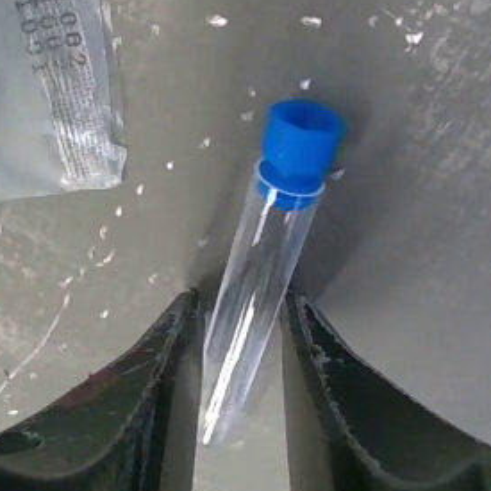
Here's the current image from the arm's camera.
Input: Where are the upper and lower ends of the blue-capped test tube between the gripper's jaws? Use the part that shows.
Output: column 312, row 102 and column 205, row 444
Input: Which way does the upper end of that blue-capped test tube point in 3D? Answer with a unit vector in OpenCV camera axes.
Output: [0.22, -0.75, -0.62]
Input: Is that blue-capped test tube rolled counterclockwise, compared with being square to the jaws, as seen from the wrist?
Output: Nope
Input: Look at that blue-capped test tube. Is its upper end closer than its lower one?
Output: Yep
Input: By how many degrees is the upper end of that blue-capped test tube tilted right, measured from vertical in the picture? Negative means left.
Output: 17
